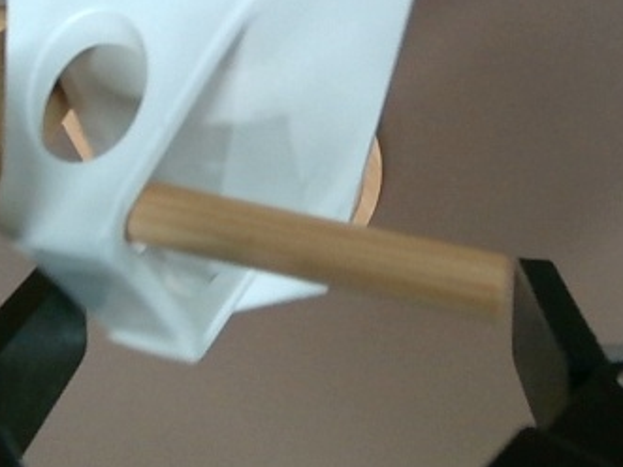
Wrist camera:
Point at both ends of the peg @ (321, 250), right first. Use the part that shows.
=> (515, 293) and (131, 207)
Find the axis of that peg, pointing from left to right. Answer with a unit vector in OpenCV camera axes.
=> [0.96, 0.21, -0.20]
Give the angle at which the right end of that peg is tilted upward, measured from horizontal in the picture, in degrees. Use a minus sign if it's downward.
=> -13
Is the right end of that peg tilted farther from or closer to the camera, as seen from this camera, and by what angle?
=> Closer to the camera by 11 degrees
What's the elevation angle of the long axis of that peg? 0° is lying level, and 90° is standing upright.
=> 22 degrees
